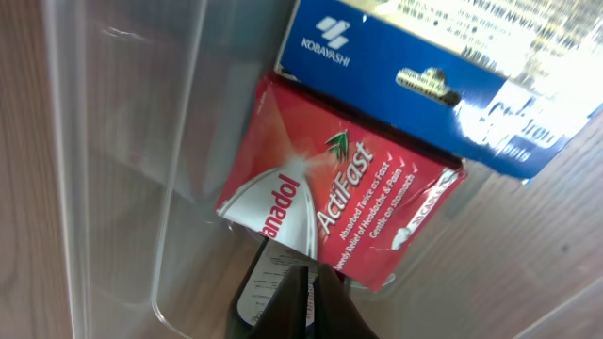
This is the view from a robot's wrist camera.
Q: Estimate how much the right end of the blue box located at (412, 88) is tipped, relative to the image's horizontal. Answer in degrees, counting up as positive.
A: -25
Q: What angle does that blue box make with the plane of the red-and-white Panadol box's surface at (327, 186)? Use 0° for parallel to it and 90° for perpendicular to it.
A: 3 deg
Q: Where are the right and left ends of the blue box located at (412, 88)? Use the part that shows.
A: (558, 157) and (287, 30)
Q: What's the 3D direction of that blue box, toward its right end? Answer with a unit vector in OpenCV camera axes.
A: x=0.90, y=0.43, z=-0.02
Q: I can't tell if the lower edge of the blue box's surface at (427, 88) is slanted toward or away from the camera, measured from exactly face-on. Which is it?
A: away from the camera
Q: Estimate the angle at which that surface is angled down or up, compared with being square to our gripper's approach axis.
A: down by 1 deg
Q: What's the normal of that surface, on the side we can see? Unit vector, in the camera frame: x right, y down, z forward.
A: x=-0.22, y=0.44, z=-0.87
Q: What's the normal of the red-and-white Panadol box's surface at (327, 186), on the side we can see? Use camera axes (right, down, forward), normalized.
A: x=-0.24, y=0.36, z=-0.90
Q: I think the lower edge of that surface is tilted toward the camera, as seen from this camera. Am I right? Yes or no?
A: no
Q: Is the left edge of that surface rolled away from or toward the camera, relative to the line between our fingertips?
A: away from the camera
